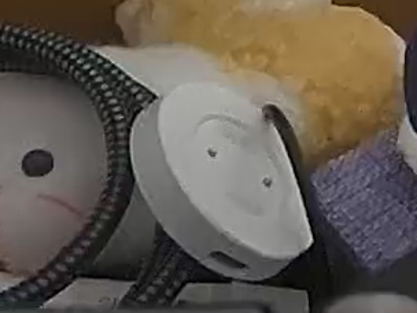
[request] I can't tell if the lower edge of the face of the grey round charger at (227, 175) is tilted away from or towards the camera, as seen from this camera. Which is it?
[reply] Towards the camera
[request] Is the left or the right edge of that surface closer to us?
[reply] The left edge
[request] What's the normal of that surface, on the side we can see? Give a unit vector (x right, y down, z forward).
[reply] x=0.63, y=-0.54, z=-0.56
